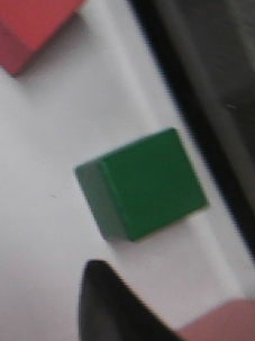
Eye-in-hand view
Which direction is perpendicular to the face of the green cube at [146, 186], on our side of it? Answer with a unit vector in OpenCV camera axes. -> (0.33, -0.03, -0.94)
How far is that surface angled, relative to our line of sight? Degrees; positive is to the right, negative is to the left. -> 21
